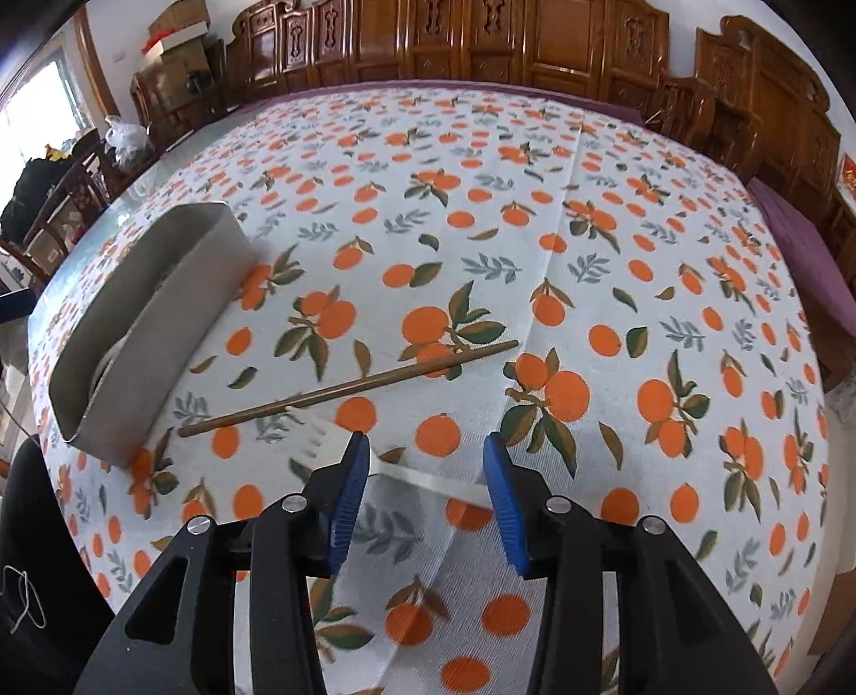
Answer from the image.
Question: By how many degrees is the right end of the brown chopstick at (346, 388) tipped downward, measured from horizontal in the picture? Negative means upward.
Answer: -15

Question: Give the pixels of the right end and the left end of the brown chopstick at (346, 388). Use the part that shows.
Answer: (518, 342) and (177, 433)

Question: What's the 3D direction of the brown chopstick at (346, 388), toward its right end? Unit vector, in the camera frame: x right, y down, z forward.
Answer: x=0.96, y=-0.26, z=0.05

